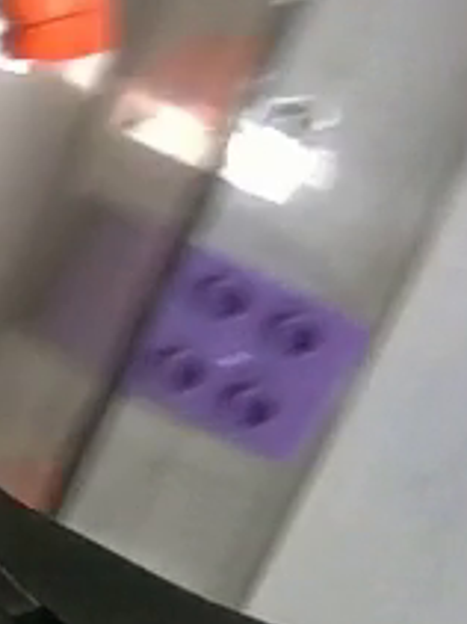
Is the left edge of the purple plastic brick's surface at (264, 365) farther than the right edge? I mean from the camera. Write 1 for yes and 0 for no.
0
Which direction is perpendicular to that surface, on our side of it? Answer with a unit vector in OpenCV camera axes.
x=0.47, y=0.24, z=-0.85
